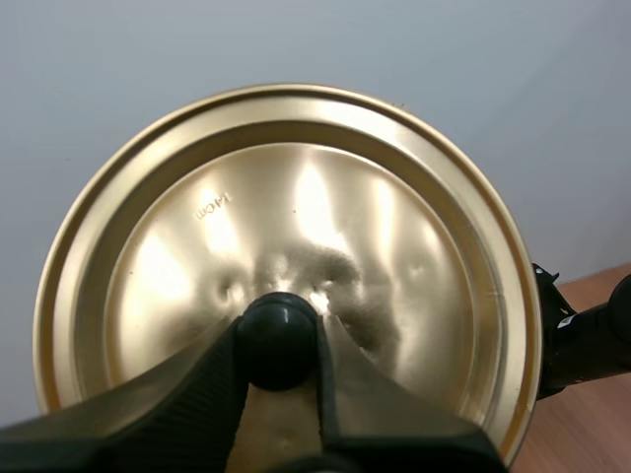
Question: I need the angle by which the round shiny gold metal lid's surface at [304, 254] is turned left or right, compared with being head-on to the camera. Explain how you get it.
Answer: Normal (right, down, forward): (-0.02, -0.13, -0.99)
Result: Left by 3 degrees.

